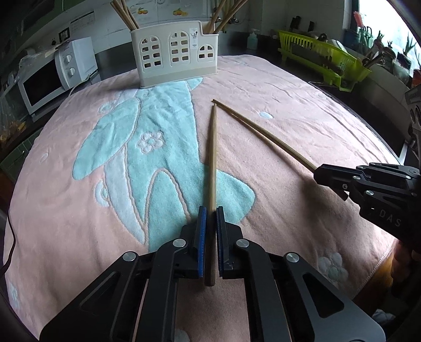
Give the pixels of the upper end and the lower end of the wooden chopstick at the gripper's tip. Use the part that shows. x=213, y=104 and x=209, y=286
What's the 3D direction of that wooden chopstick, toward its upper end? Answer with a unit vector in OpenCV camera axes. (0.02, -0.77, 0.64)
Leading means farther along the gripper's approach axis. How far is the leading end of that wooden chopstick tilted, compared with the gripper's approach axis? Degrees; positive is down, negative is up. -34
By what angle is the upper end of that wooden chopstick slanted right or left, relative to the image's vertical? Right by 1 deg
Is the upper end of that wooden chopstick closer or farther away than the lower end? Farther away
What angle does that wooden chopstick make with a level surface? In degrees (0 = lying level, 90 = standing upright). 1 deg
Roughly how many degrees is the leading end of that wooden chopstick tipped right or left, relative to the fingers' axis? Right by 2 deg
